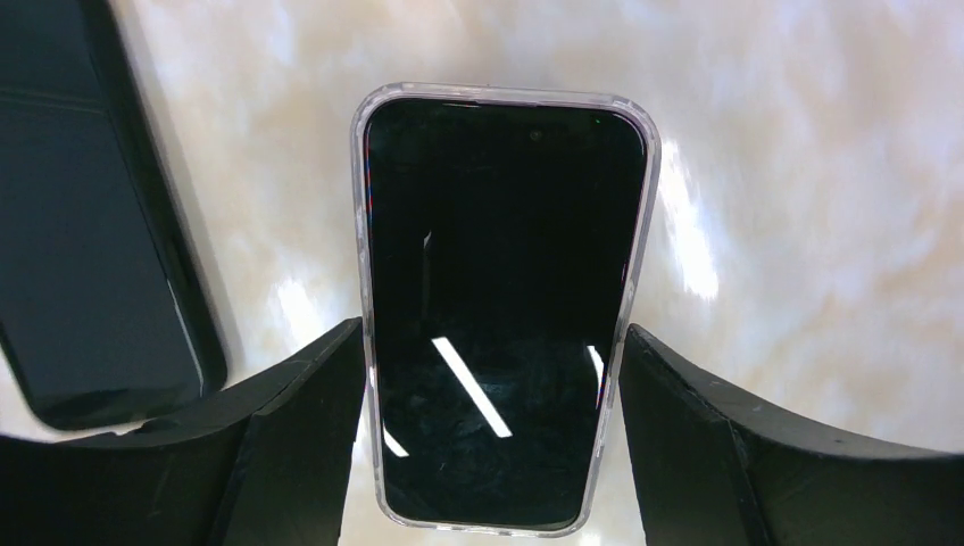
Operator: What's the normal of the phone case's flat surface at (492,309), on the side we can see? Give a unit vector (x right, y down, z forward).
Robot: x=-0.08, y=0.42, z=-0.90
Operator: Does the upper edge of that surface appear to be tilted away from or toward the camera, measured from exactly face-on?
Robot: Toward.
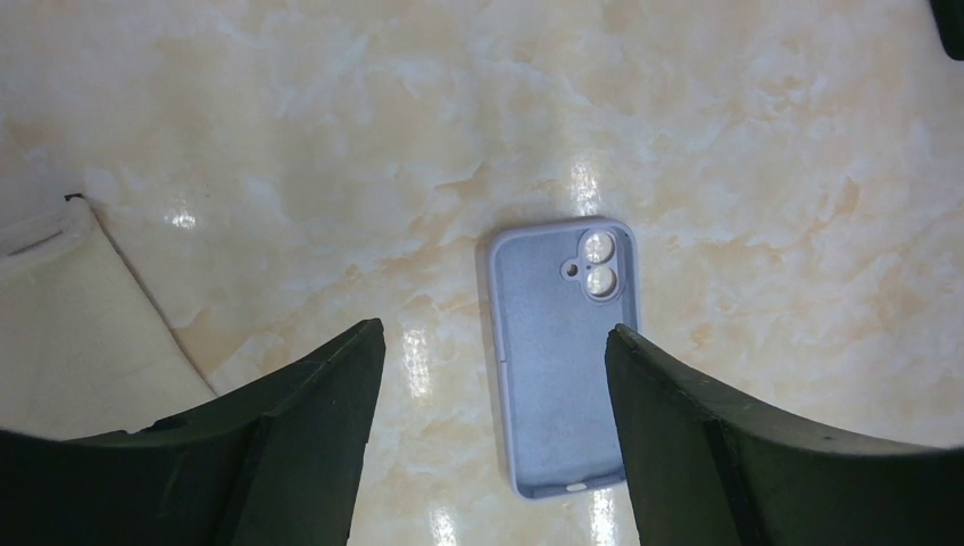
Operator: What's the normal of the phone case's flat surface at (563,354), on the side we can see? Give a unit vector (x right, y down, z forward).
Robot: x=0.15, y=0.21, z=-0.97
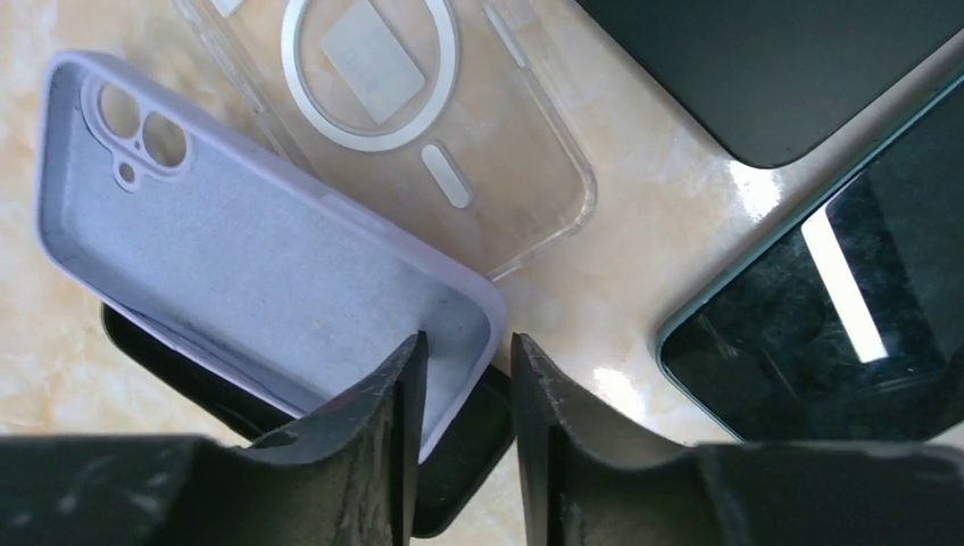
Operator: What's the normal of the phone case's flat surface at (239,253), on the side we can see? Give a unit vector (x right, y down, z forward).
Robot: x=-0.23, y=0.34, z=-0.91
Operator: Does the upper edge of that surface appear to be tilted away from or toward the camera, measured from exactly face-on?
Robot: Toward.
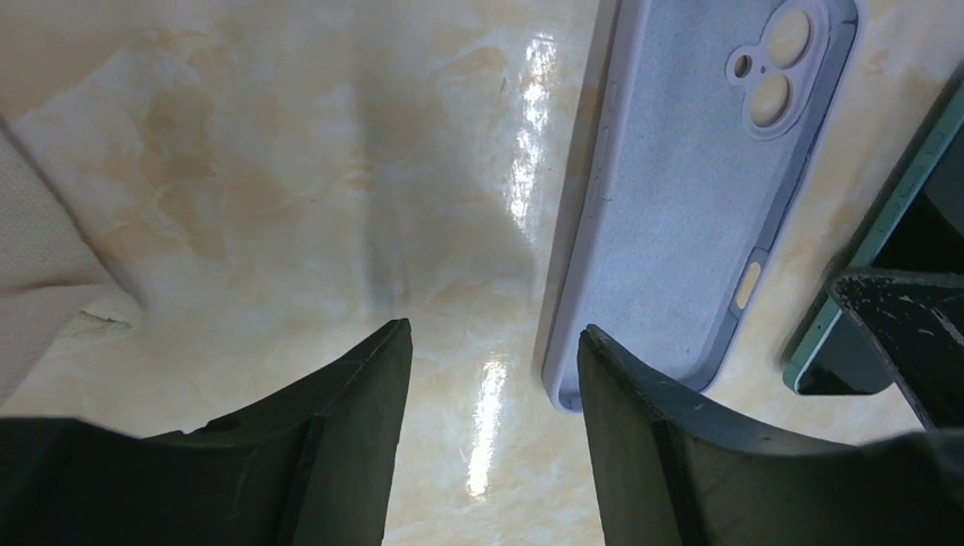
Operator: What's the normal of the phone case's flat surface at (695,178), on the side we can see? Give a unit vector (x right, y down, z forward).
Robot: x=0.28, y=0.46, z=-0.84
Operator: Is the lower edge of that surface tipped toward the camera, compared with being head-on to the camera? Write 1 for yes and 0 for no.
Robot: 0
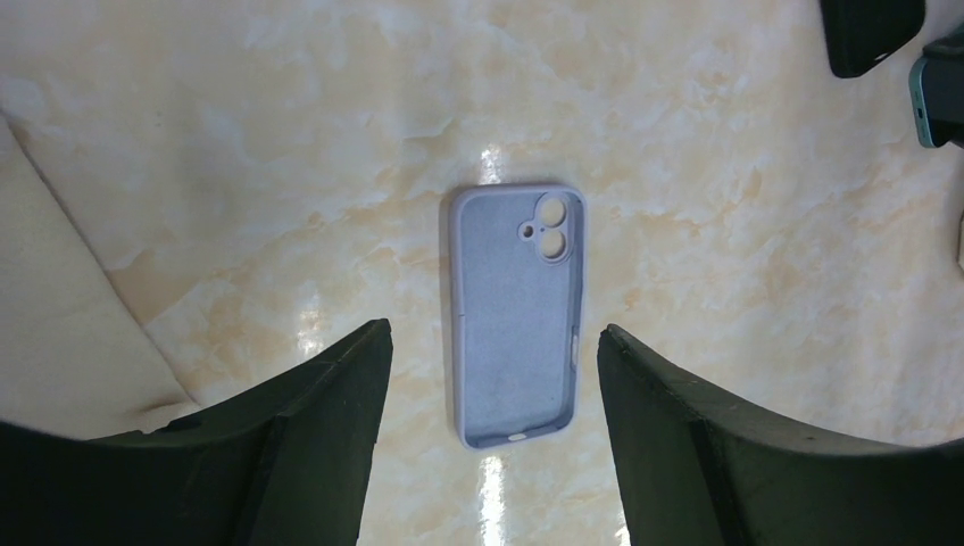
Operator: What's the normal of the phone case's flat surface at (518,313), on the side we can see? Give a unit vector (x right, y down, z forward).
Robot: x=0.34, y=0.26, z=-0.90
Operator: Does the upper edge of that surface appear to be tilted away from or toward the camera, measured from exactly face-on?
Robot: Toward.
